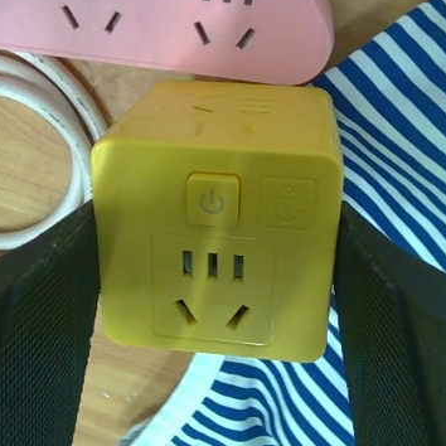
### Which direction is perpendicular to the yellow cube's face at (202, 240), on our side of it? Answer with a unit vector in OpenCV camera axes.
(-0.11, 0.45, -0.89)

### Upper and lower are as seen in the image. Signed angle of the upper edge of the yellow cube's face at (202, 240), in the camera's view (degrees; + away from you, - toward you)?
-29

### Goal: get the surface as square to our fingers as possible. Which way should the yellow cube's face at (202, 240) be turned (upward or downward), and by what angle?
turn it down by 32 deg

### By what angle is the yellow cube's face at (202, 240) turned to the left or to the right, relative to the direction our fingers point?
left by 5 deg

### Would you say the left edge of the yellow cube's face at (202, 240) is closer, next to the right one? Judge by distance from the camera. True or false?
false

